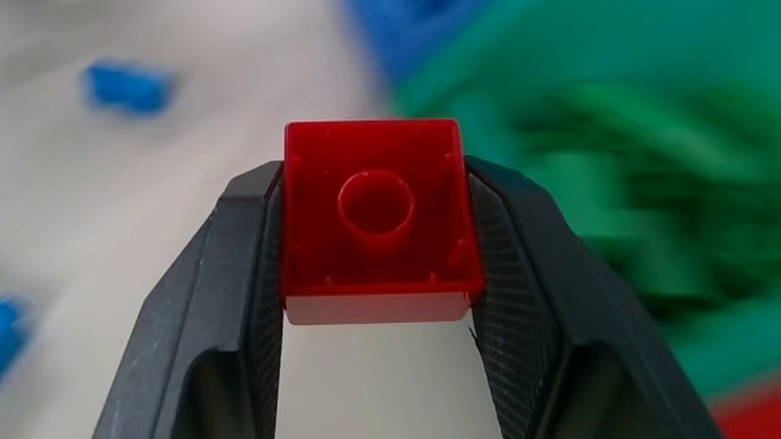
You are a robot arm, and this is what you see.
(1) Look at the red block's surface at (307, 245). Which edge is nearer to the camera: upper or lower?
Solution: the lower edge
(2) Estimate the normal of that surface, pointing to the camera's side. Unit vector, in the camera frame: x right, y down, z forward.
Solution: (0.12, -0.22, -0.97)
